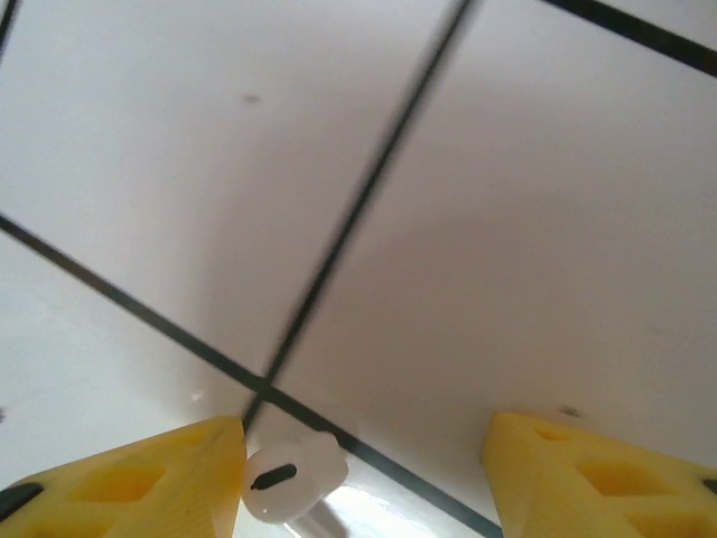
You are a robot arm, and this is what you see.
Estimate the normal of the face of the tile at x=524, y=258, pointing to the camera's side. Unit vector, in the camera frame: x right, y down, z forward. x=-0.20, y=0.07, z=-0.98
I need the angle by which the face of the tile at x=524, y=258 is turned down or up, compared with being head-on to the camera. down by 3 degrees
